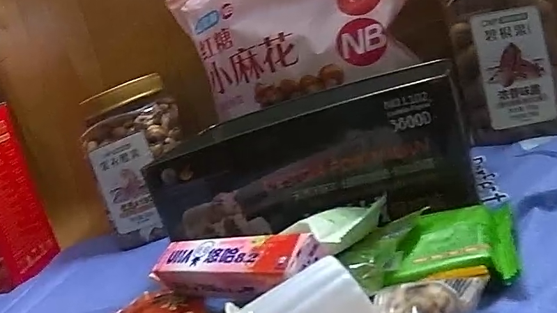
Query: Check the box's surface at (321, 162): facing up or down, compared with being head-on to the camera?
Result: down
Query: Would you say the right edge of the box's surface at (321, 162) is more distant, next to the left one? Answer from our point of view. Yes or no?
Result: no
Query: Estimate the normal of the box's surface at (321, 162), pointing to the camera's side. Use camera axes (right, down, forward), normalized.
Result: x=-0.30, y=0.26, z=-0.92
